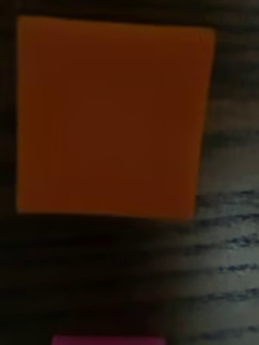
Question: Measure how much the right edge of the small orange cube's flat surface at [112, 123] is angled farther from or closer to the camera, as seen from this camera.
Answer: Farther by 4°

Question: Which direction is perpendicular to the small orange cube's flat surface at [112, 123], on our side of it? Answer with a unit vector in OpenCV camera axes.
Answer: x=0.10, y=0.18, z=-0.98

